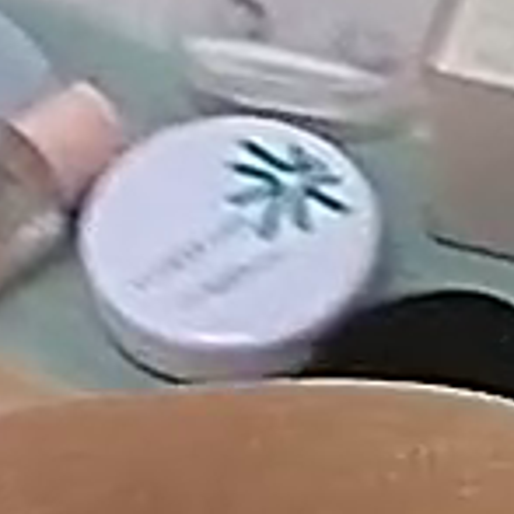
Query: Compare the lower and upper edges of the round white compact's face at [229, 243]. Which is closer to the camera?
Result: the lower edge
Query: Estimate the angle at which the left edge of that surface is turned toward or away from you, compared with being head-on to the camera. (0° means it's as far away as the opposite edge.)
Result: 6 deg away from me
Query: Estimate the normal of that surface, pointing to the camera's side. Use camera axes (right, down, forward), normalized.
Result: (-0.08, -0.57, -0.82)
